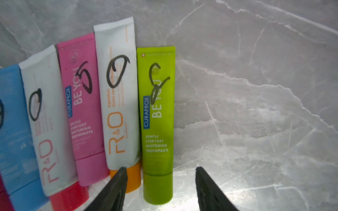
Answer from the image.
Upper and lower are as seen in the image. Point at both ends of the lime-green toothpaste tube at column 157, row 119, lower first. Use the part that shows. column 159, row 204 and column 154, row 46
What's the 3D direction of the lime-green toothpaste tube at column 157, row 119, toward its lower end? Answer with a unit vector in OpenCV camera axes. (0.04, 1.00, -0.04)
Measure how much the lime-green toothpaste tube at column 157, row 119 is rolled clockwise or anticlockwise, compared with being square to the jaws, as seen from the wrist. 2° anticlockwise
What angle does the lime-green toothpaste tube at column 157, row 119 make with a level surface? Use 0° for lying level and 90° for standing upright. 4°
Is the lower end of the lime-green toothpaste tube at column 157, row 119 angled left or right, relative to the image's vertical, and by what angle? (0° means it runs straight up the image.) 2° right
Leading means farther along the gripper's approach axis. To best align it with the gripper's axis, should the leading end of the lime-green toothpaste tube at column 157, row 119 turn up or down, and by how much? turn it 61° down
